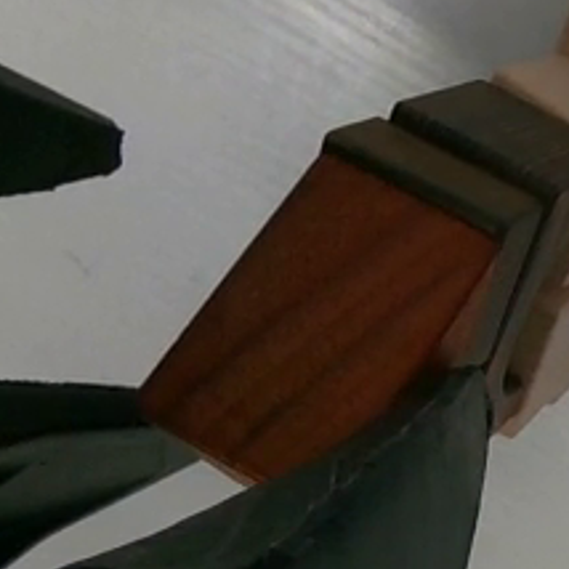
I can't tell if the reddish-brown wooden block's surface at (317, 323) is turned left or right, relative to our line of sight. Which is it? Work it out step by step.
Normal (right, down, forward): x=-0.23, y=-0.32, z=-0.92
Result: Left.
